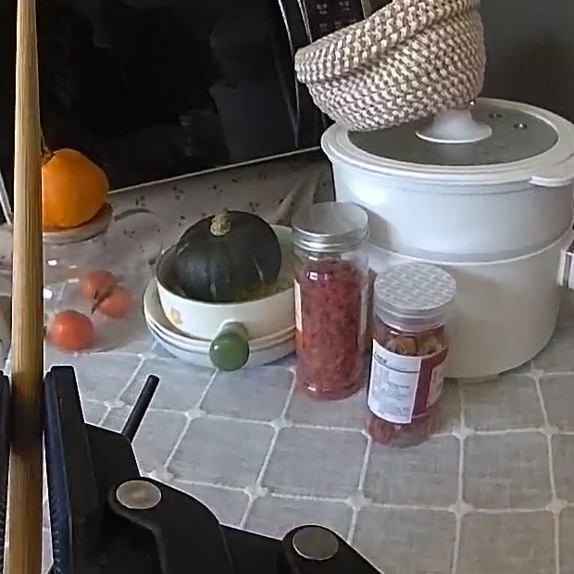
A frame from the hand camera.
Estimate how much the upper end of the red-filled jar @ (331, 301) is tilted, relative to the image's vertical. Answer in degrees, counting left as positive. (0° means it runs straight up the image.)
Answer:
1
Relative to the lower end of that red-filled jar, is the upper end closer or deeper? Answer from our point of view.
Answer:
closer
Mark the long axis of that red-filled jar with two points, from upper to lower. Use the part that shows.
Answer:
(327, 202) and (330, 399)
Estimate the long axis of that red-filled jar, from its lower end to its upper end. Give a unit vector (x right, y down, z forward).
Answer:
[-0.06, -0.89, -0.46]
